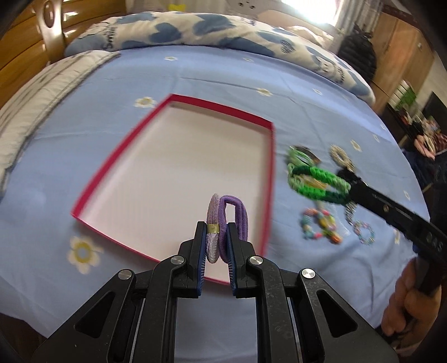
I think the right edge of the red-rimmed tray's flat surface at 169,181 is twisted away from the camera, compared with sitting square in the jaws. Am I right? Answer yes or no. Yes
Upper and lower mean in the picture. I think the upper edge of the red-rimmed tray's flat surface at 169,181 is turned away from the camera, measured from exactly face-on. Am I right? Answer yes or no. Yes
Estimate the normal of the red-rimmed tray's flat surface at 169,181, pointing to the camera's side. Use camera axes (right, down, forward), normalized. (0.21, -0.56, -0.80)
